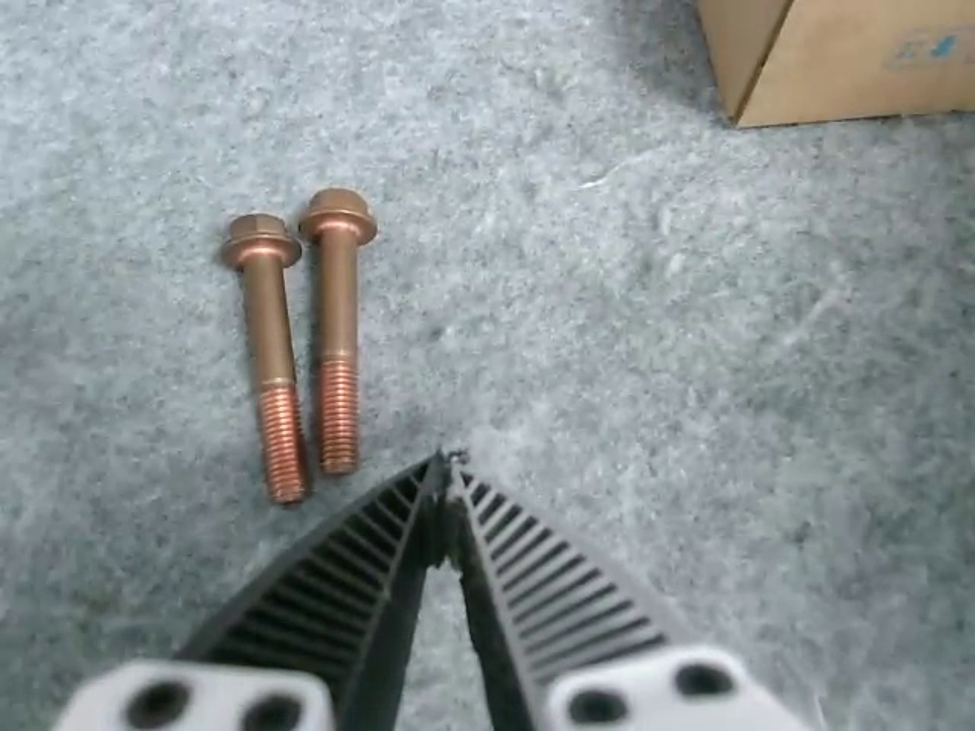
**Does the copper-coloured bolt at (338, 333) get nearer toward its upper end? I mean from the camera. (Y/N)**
N

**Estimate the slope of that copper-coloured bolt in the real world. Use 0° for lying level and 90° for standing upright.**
5°.

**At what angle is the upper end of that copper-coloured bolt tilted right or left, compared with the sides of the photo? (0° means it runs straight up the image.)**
0°.

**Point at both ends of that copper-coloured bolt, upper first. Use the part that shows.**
(338, 189) and (339, 474)

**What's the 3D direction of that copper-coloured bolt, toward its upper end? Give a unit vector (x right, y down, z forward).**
(-0.07, -0.96, 0.29)

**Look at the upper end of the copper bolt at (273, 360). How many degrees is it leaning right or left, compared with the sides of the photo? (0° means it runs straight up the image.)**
6° left.

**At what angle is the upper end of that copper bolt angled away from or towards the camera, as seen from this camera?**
21° away from the camera.

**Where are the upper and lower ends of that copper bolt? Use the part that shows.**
(256, 214) and (288, 504)

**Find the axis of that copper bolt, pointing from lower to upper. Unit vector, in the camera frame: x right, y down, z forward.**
(-0.19, -0.94, 0.29)

